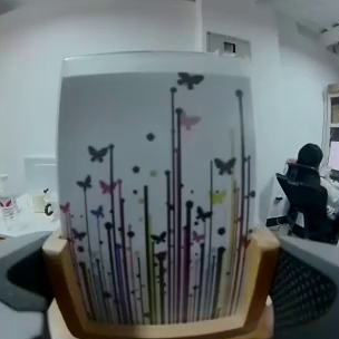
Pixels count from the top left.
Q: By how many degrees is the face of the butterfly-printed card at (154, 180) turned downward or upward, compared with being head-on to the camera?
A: Down by 7°
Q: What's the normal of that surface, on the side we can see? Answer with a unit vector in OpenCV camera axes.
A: [0.10, 0.05, -0.99]
